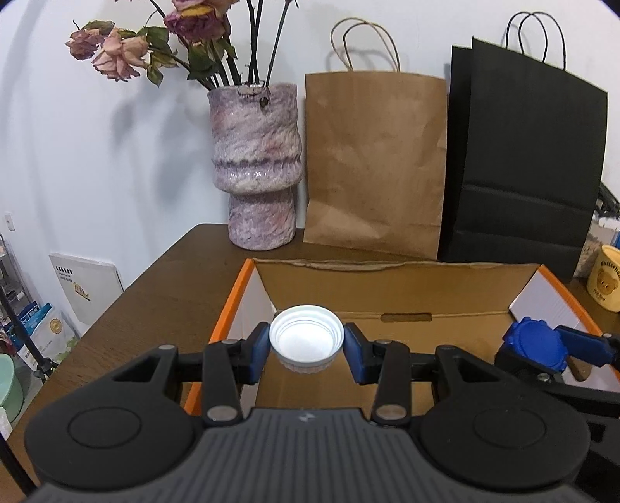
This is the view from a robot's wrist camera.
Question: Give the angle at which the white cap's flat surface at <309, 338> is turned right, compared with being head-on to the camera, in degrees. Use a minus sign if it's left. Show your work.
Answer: Normal (right, down, forward): x=0.00, y=-0.78, z=-0.63
Result: 0

